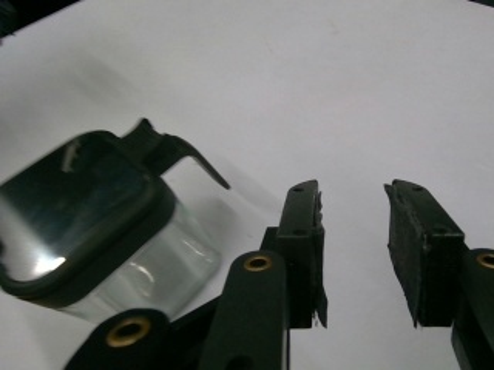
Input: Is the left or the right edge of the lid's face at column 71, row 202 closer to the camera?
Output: the right edge
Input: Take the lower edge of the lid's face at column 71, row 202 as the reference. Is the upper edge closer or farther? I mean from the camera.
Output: farther
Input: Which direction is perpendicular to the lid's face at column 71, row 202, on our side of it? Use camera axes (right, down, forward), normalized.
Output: [-0.27, -0.54, -0.80]
